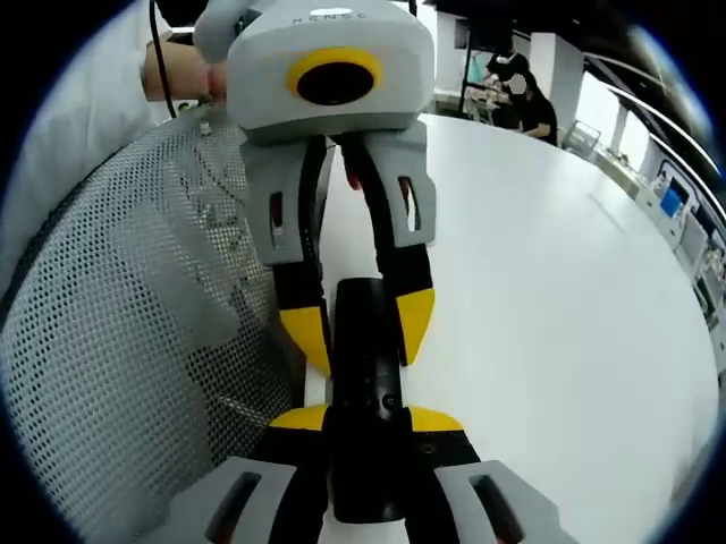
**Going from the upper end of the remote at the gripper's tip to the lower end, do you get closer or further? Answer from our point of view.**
closer

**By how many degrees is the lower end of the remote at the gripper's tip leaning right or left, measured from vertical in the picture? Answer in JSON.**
{"direction": "none", "degrees": 0}

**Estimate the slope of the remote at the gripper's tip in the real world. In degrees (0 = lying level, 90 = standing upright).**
5°

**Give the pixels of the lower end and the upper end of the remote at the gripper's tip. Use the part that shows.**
(363, 523) and (365, 278)

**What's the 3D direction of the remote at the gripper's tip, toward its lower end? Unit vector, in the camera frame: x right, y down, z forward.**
x=-0.01, y=0.69, z=-0.73

